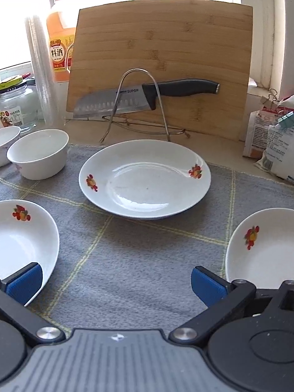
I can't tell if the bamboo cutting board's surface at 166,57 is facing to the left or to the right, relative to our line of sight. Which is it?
To the left.
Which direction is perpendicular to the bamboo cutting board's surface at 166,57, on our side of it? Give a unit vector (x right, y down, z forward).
(-0.39, 0.27, -0.88)
